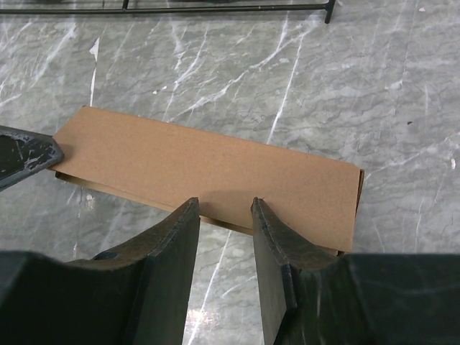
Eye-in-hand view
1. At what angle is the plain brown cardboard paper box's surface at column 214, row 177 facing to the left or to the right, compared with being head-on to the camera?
7 degrees left
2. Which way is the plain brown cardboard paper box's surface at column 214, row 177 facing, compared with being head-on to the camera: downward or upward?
up
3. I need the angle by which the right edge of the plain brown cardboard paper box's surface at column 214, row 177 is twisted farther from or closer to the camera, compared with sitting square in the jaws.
2 degrees closer
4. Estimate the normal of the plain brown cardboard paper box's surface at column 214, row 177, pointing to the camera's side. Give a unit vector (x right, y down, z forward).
[-0.06, -0.38, -0.92]
